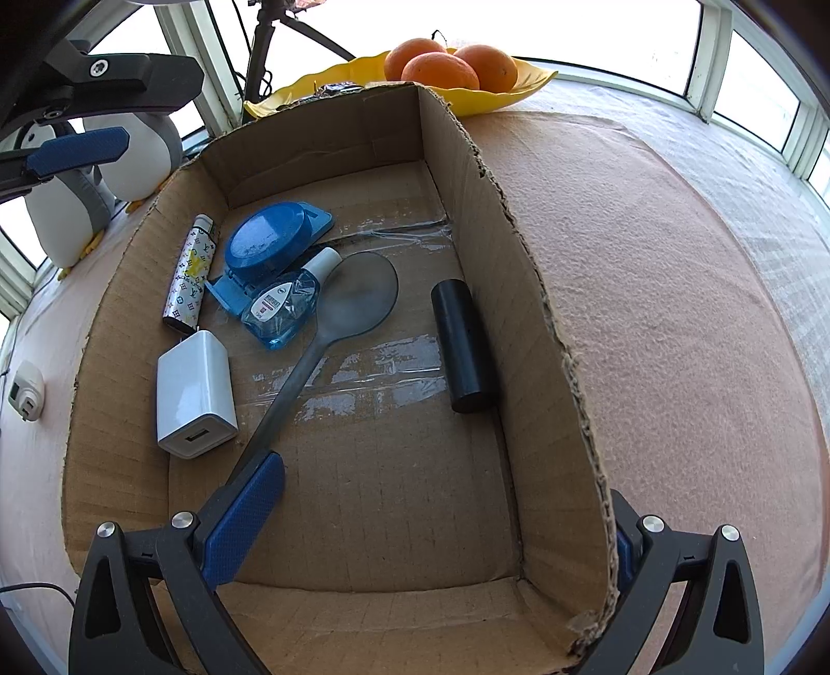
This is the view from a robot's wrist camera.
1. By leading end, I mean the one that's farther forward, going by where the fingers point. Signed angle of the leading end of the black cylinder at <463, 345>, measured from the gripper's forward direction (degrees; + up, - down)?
45
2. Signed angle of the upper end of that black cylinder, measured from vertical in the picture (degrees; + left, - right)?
14
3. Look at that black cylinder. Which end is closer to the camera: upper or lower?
the lower end
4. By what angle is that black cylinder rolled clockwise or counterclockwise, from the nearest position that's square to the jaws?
10 degrees counterclockwise
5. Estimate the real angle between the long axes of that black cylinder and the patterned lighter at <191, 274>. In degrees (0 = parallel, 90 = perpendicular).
7 degrees
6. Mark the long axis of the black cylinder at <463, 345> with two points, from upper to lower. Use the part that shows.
<446, 279> and <478, 412>
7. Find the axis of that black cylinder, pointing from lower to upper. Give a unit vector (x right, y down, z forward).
x=-0.13, y=-0.82, z=0.55
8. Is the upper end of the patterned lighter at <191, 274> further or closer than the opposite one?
further
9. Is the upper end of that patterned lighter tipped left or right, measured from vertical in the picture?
right
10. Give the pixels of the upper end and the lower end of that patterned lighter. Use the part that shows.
<209, 216> and <177, 333>
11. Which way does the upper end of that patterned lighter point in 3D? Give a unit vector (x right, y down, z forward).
x=-0.16, y=-0.88, z=0.44
